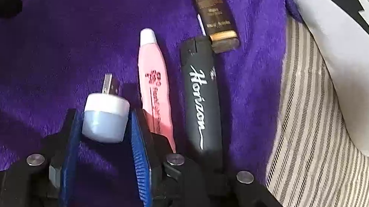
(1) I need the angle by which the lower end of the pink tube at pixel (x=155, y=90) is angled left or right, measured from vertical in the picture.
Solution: Right by 7°.
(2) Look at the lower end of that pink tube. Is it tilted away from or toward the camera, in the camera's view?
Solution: Toward the camera.
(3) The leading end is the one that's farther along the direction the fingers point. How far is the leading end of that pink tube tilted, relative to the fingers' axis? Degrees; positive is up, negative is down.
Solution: 47
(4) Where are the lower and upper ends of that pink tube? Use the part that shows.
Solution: (x=162, y=153) and (x=146, y=28)
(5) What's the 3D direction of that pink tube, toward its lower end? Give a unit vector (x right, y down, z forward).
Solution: (0.16, 0.95, -0.25)
